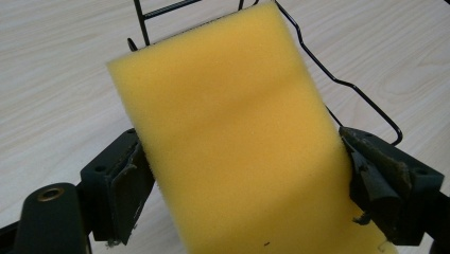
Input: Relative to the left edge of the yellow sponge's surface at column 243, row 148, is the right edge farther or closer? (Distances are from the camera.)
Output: Farther
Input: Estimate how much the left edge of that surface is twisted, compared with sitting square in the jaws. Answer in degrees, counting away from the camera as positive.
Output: -6
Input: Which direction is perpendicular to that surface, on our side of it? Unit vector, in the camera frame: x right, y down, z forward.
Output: x=0.10, y=-0.06, z=-0.99
